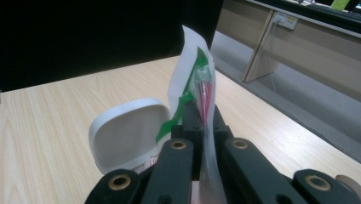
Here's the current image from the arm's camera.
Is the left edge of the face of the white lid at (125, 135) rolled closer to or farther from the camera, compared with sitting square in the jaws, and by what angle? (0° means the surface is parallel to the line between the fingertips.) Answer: Closer by 38°
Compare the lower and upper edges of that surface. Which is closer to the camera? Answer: Upper
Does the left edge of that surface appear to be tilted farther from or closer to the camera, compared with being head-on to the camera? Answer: Closer
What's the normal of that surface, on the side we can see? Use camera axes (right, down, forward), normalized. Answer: (0.62, 0.57, -0.55)
